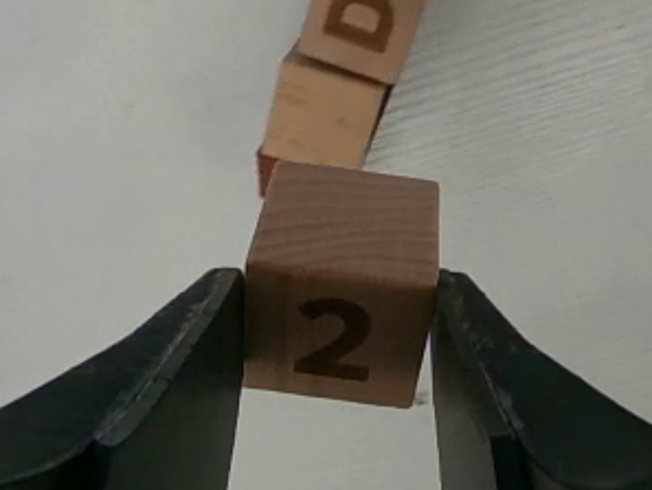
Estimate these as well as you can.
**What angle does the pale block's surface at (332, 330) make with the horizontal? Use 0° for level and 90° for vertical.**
7 degrees.

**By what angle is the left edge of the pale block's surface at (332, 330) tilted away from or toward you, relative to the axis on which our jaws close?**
Away from me by 4 degrees.

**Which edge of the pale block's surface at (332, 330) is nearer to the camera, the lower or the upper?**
The upper edge.

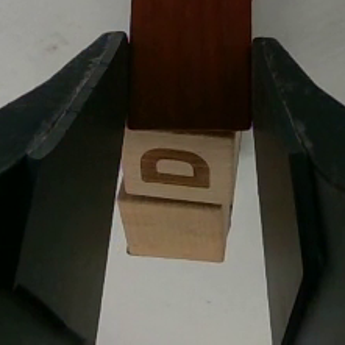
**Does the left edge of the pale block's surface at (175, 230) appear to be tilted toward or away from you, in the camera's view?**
Away from me.

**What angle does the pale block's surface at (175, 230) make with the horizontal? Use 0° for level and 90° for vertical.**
1 degree.

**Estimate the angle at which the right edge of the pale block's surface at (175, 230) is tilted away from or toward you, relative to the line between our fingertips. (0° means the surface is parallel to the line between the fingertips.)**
Toward me by 7 degrees.

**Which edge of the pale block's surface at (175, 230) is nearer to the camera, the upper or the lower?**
The upper edge.

